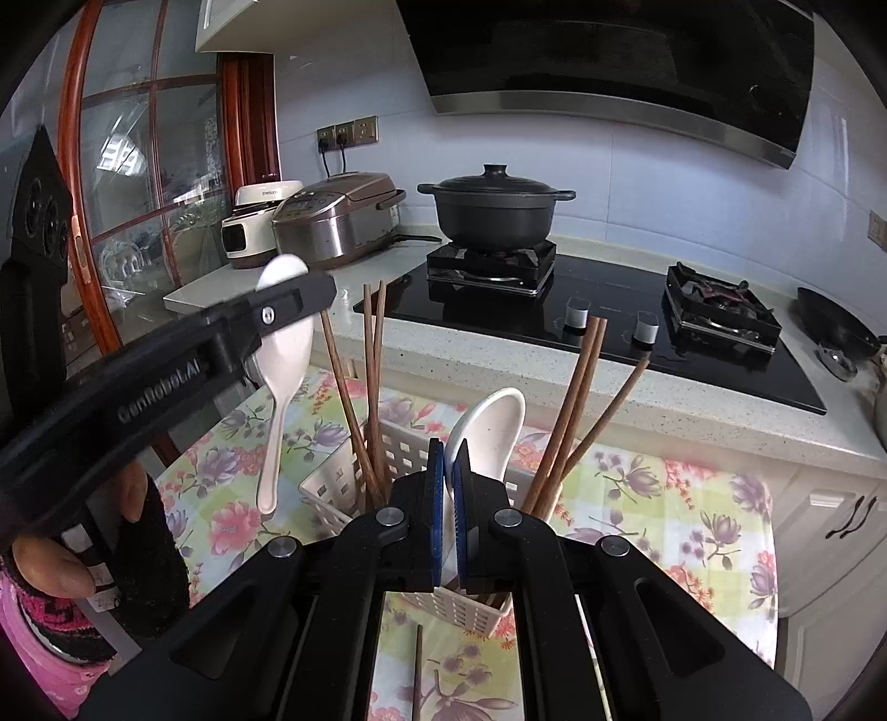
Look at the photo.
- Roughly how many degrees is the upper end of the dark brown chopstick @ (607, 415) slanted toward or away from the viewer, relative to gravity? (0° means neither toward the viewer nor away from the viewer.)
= Away from the viewer by 32°
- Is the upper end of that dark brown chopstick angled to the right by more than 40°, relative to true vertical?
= No
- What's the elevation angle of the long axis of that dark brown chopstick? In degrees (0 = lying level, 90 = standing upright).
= 54°
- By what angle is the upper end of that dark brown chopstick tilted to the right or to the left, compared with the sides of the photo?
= To the right by 36°
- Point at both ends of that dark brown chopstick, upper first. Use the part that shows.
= (648, 354) and (563, 472)
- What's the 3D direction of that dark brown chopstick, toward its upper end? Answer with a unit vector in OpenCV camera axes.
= [0.51, -0.83, -0.24]
